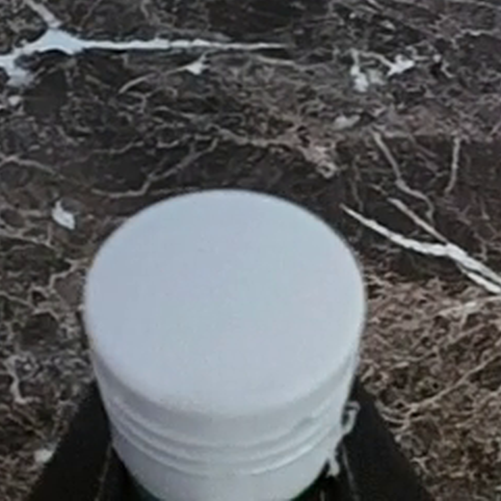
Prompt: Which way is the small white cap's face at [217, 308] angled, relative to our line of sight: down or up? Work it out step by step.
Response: Normal (right, down, forward): (0.05, -0.56, -0.83)
Result: up

